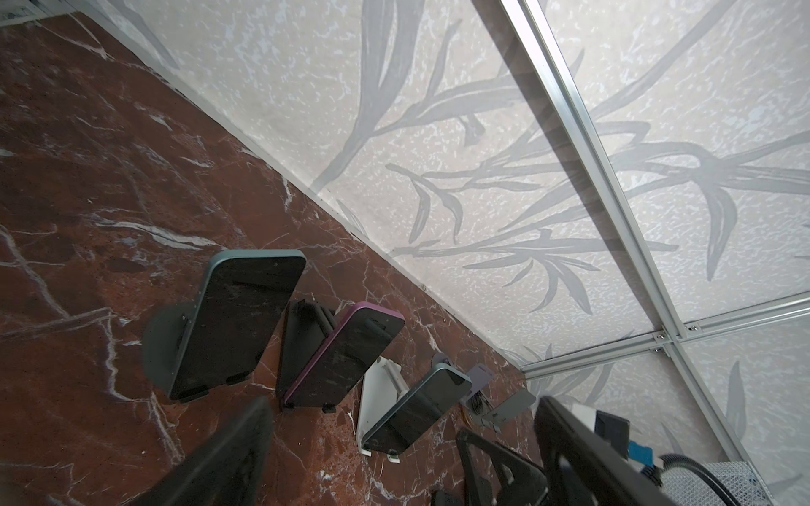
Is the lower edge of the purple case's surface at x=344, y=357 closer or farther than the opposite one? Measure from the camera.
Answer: farther
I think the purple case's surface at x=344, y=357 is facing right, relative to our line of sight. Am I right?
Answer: yes
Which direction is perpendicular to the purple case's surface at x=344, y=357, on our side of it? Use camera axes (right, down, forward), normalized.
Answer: (0.39, 0.56, -0.73)
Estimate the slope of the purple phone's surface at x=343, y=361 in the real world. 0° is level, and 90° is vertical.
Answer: 65°
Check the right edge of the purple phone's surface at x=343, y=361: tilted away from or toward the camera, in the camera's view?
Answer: away
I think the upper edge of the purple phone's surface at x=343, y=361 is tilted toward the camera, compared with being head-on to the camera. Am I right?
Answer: yes
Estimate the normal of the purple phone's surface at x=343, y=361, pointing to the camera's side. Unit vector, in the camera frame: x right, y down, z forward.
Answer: (0.39, 0.56, -0.73)
